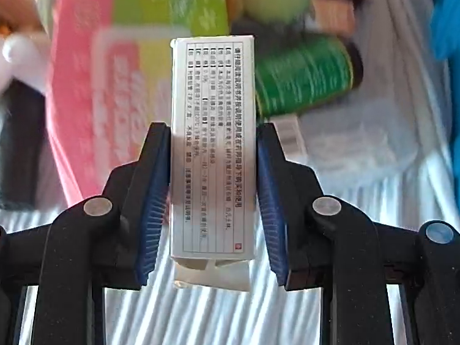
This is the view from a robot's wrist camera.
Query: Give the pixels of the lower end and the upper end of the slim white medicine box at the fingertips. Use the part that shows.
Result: column 212, row 291 and column 213, row 35
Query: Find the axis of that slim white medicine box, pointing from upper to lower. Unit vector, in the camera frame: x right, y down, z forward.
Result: (0.01, 1.00, -0.07)
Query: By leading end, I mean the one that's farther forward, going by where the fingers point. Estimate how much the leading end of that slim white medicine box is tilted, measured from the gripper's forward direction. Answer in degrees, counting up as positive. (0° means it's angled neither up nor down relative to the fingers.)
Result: 50
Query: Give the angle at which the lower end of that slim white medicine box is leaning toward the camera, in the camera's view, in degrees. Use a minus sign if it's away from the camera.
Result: 6
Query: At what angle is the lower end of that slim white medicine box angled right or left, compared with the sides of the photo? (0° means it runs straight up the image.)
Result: 0°
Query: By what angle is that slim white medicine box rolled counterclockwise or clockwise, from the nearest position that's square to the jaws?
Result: 0°
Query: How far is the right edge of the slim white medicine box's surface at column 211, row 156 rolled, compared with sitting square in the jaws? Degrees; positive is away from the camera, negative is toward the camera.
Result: -6
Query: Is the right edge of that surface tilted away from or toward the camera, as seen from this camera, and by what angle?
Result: 6° toward the camera
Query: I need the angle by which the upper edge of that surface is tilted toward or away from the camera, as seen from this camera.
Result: 8° away from the camera
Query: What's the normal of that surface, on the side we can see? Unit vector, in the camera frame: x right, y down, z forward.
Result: (-0.05, -0.09, -0.99)
